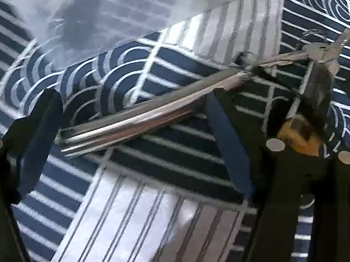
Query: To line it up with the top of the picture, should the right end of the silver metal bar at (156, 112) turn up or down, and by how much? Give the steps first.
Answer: Ends: right (247, 67); left (61, 148)
Result: turn it down by 24 deg
